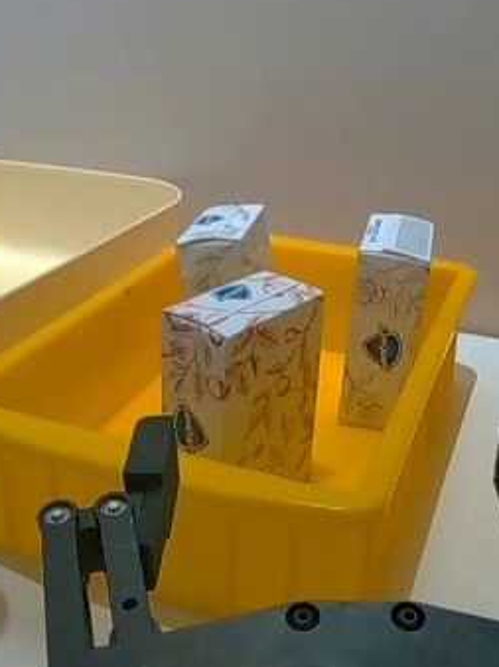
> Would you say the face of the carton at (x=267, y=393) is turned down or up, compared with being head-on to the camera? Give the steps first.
Normal (right, down, forward): (0.74, 0.32, -0.59)
Result: down
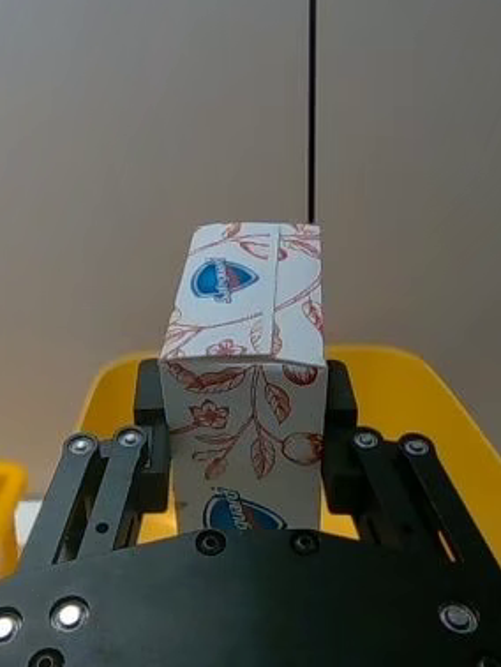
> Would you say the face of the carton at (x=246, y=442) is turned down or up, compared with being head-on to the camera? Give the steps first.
Normal (right, down, forward): (-0.04, 0.67, -0.75)
Result: down
